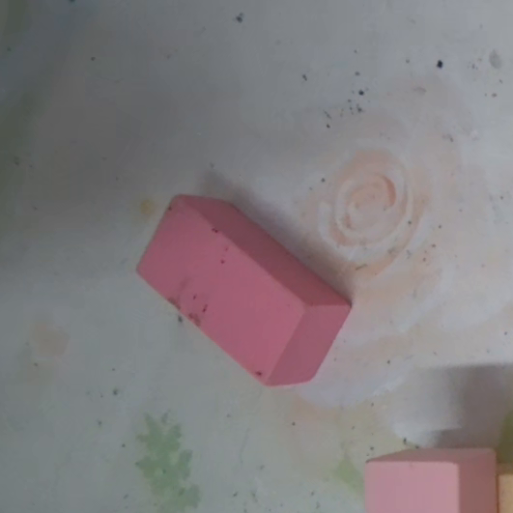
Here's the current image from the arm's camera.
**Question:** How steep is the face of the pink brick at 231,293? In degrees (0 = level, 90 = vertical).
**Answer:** 0 degrees

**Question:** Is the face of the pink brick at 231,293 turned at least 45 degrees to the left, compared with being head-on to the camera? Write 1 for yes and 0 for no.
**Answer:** 1

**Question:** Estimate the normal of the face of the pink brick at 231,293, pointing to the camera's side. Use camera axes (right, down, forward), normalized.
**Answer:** x=-0.79, y=-0.05, z=-0.61

